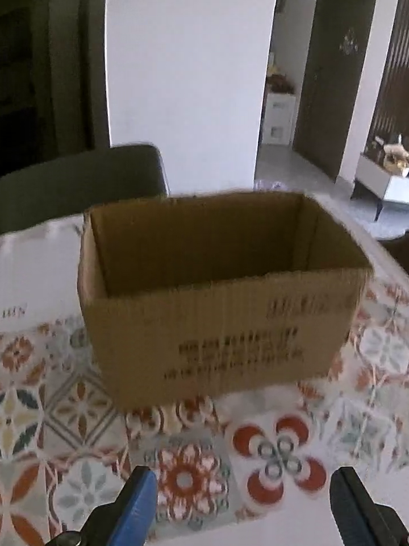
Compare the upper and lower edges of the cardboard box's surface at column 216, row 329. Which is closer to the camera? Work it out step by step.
Normal (right, down, forward): x=0.20, y=0.62, z=-0.76
Result: upper
